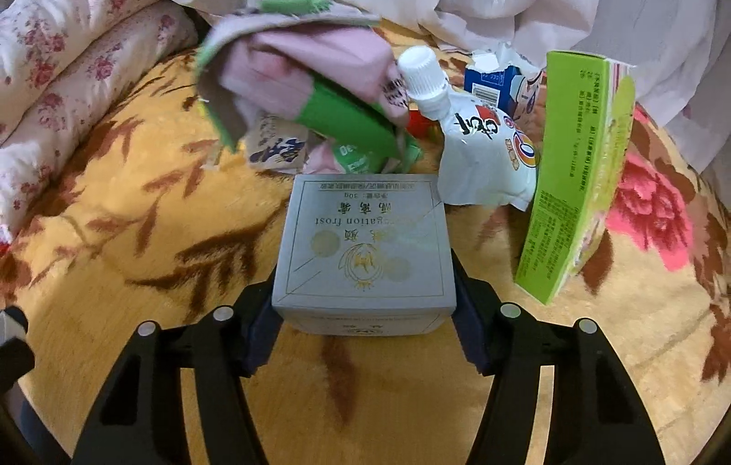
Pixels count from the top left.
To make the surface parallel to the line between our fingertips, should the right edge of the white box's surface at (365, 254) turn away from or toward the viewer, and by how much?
turn it away from the viewer by 2 deg
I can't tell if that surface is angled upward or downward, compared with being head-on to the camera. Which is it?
upward
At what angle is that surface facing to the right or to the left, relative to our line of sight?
to the left by 3 deg
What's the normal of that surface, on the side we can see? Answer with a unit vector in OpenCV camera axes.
(-0.04, -0.50, -0.87)
